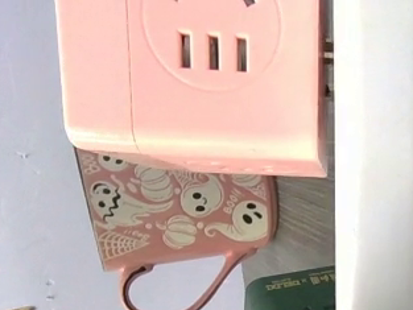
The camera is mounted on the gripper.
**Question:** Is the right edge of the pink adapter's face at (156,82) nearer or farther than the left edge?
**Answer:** Nearer.

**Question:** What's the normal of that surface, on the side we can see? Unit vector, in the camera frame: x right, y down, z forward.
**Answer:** (-0.18, -0.02, -0.98)

